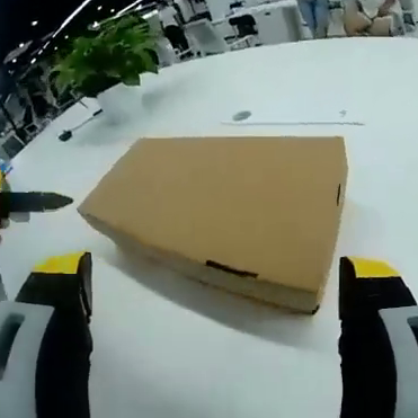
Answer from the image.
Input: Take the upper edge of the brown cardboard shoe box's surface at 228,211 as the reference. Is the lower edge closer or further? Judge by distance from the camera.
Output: Closer.
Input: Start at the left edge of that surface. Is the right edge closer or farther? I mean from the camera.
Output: Closer.
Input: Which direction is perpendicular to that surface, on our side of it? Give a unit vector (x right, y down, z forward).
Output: [-0.35, -0.62, -0.71]
